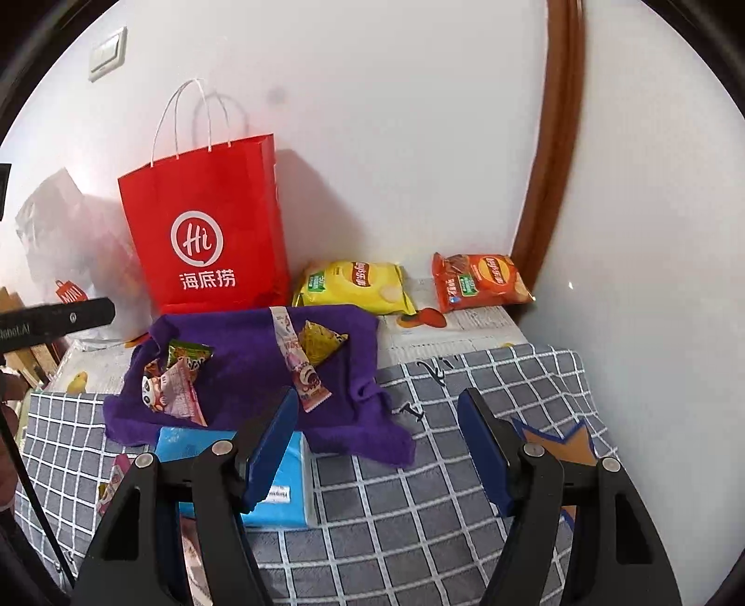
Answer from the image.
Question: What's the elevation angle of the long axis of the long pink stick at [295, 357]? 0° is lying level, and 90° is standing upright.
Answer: 45°.

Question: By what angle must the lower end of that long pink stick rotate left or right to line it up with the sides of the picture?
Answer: Turn it left by 24°.

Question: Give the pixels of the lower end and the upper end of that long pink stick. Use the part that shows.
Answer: [319, 407] and [274, 306]

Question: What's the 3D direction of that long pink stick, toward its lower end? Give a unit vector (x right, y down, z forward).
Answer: x=0.40, y=0.92, z=-0.02

